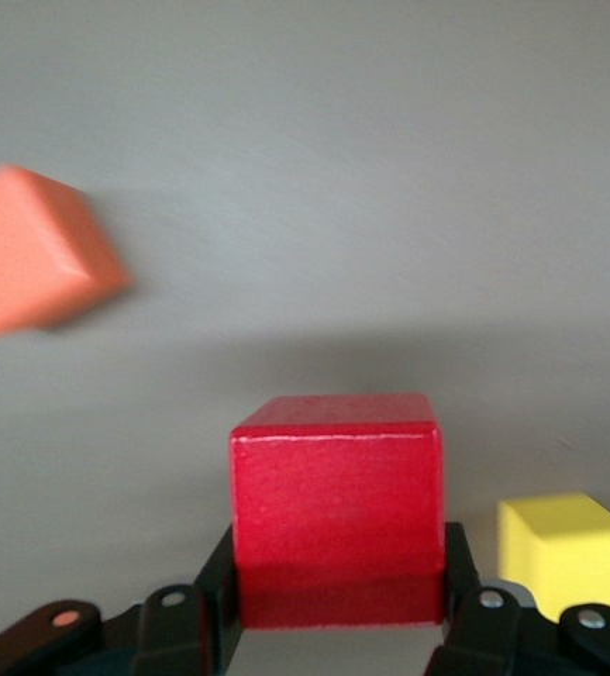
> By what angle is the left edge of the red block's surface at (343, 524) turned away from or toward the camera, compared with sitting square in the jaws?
0°
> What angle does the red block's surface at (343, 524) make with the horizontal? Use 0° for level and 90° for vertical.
8°
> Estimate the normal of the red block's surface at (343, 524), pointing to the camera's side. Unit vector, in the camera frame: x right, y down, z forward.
[-0.15, 0.06, -0.99]
